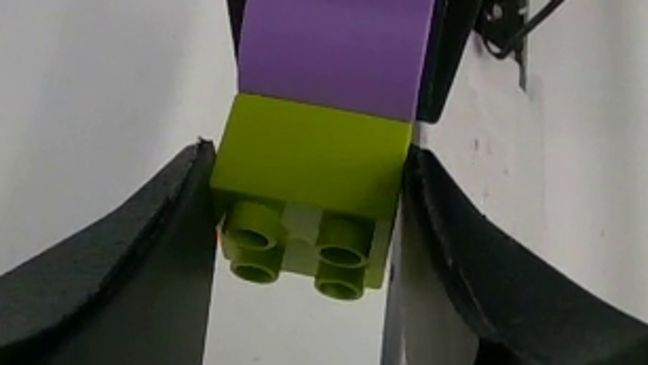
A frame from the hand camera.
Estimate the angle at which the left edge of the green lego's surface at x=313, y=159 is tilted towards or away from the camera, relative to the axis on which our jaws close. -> 2° towards the camera
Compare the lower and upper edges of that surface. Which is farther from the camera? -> the upper edge
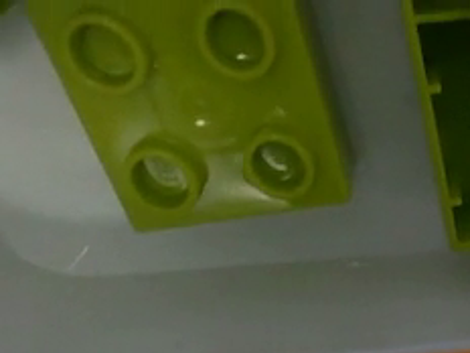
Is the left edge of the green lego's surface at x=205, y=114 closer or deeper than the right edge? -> deeper
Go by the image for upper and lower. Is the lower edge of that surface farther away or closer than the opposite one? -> farther away
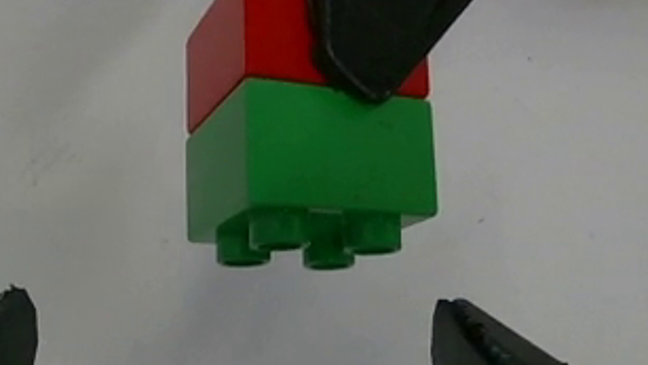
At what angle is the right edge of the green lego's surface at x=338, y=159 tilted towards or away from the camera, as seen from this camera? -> 24° away from the camera
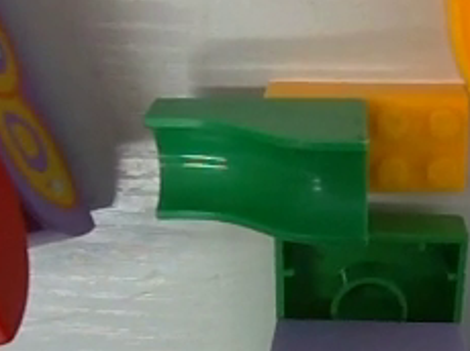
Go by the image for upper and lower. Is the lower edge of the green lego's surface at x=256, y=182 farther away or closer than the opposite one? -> farther away
